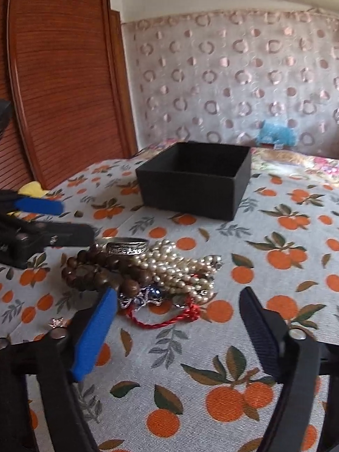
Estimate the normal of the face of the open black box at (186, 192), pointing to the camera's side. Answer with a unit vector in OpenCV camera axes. (-0.46, 0.59, -0.67)
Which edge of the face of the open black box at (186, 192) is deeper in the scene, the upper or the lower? lower
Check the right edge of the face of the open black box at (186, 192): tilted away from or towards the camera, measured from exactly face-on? towards
